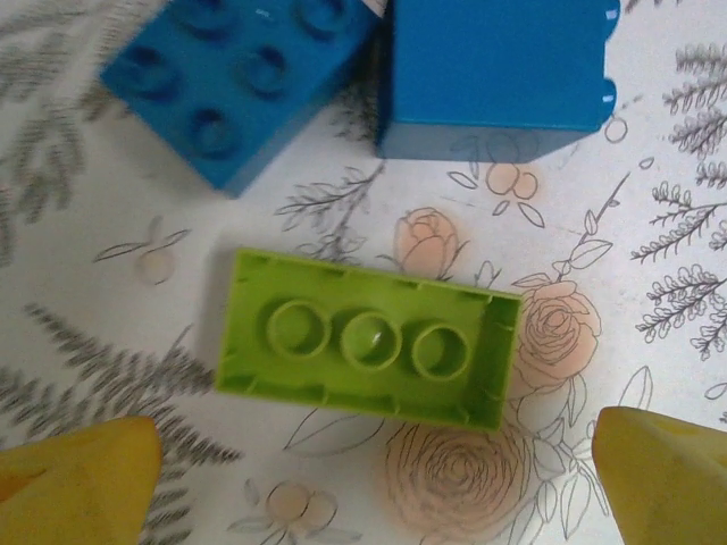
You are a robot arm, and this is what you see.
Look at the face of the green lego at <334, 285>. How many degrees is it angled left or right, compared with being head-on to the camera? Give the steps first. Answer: Normal (right, down, forward): x=0.08, y=0.07, z=-0.99
Result: 1 degree right.
